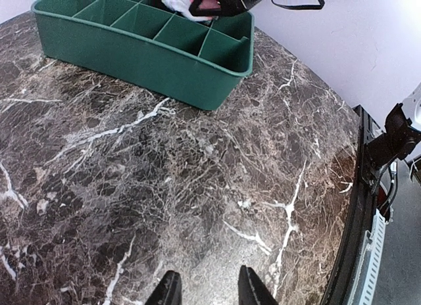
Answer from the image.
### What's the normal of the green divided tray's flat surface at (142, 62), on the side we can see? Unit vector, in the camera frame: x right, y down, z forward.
x=-0.21, y=0.86, z=-0.47

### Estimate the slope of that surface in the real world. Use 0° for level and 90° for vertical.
84°

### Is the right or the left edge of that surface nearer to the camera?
Right

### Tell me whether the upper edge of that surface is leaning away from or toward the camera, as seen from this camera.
Toward

